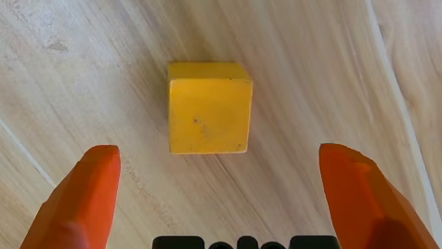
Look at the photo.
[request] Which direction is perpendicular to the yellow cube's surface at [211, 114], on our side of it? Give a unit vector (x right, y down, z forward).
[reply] (0.17, 0.36, -0.92)
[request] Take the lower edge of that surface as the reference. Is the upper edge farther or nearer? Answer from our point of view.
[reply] nearer
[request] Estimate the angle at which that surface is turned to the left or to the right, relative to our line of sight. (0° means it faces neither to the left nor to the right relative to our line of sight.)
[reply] 9 deg right
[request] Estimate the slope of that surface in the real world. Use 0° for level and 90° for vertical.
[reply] 1 deg
